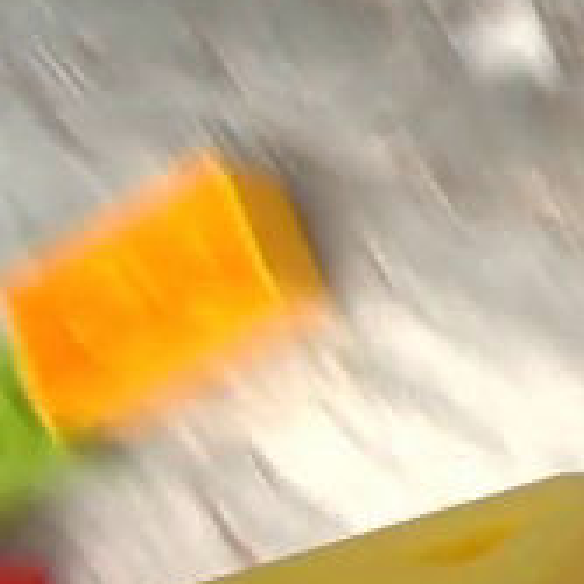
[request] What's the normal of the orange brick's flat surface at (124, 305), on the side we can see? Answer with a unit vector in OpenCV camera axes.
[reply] x=-0.51, y=-0.10, z=-0.85
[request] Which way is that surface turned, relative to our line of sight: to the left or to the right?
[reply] To the left.
